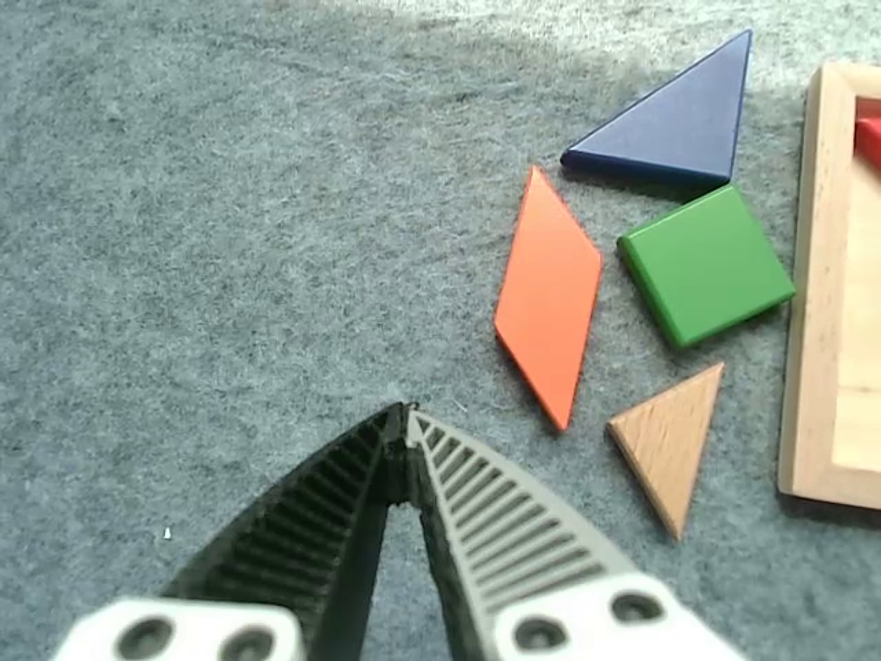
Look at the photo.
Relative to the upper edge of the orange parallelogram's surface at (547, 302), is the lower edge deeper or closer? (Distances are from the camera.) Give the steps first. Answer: Normal (right, down, forward): [-0.09, -0.15, -0.99]
Result: Closer
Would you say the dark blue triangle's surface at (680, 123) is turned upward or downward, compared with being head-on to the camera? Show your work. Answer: Normal (right, down, forward): [-0.07, -0.15, -0.99]
Result: Upward
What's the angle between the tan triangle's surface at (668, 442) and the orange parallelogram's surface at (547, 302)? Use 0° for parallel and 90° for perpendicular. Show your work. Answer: Normal (right, down, forward): [-0.06, -0.16, -0.99]
Other normal: [-0.09, -0.15, -0.99]
Result: 1°
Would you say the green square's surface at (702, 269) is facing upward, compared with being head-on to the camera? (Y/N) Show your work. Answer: Normal (right, down, forward): [-0.07, -0.15, -0.99]
Result: Y
